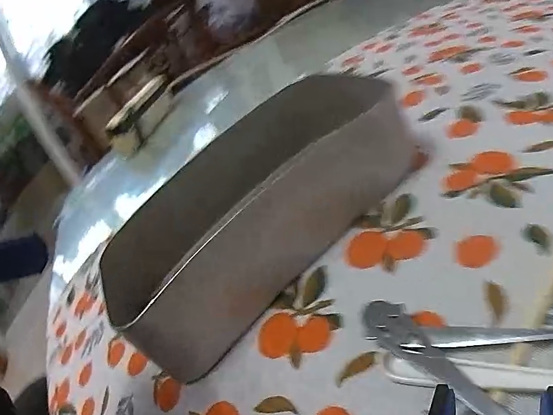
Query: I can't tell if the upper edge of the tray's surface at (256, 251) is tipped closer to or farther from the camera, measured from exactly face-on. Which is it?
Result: Closer to the camera.
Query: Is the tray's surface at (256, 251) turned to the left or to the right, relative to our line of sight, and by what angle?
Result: 27° to the right.
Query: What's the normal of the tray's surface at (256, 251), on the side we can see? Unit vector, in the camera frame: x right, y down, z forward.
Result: [0.45, 0.29, -0.84]
